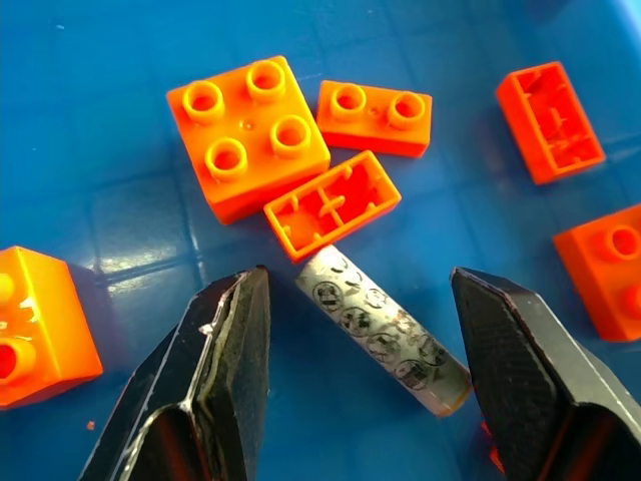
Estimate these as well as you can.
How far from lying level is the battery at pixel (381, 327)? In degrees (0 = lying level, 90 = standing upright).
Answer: 2°.
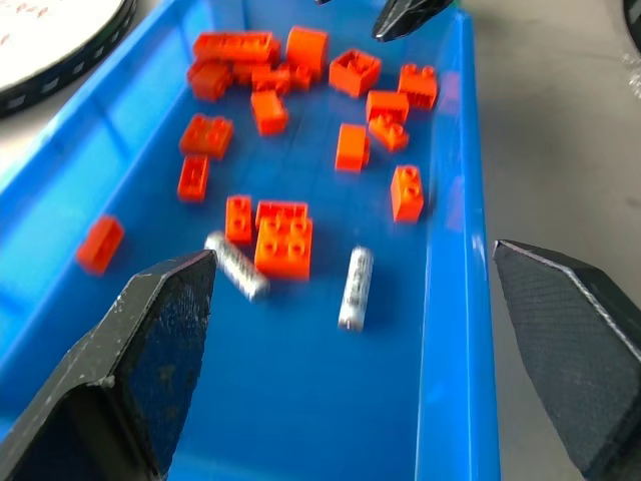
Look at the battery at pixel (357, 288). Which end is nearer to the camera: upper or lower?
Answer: The lower end.
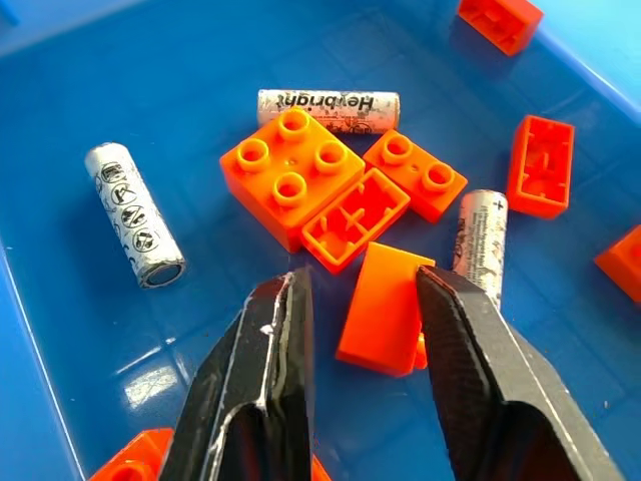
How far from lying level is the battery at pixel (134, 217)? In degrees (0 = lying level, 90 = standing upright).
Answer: 1°.
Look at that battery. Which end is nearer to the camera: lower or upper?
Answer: The lower end.
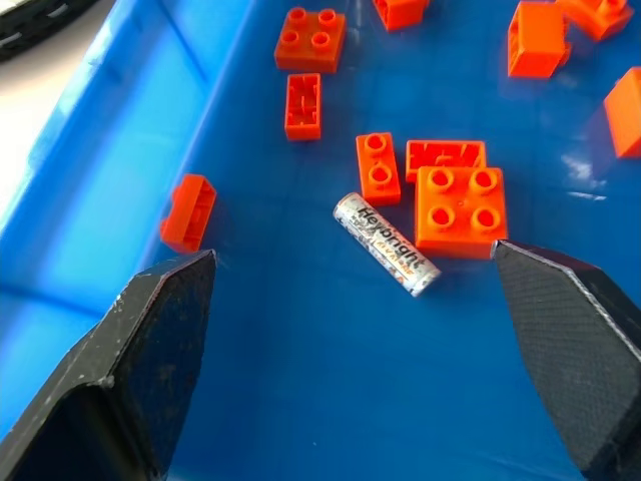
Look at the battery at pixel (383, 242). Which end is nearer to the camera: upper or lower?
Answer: The lower end.
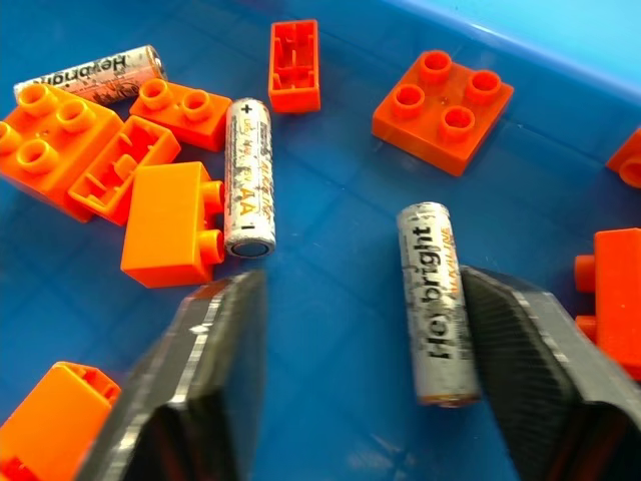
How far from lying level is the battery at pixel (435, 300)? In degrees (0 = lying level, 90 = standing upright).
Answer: 2°.
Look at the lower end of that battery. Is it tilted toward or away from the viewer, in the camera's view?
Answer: Toward the viewer.
